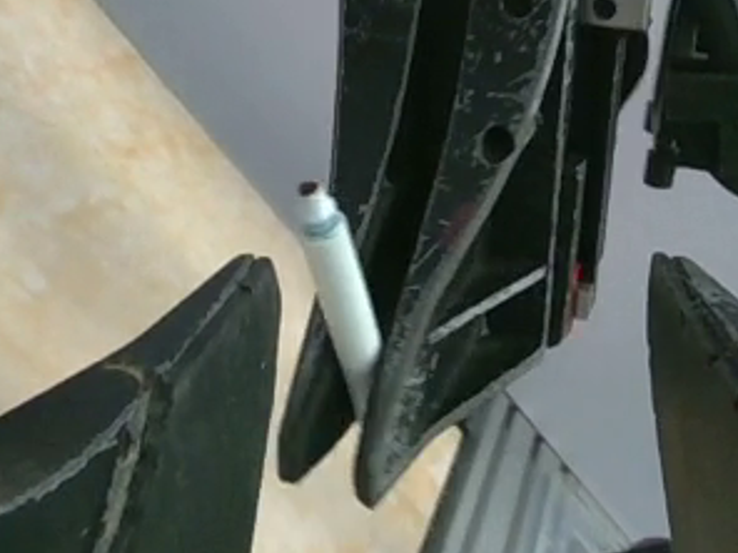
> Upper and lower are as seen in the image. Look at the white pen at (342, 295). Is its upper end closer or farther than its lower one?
Closer
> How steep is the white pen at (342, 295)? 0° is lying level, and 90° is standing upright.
34 degrees
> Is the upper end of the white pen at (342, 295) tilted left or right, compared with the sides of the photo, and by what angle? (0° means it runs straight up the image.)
15 degrees left
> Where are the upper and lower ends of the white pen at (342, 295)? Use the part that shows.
(312, 181) and (373, 413)
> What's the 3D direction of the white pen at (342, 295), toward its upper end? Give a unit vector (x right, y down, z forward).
[-0.17, -0.71, -0.69]
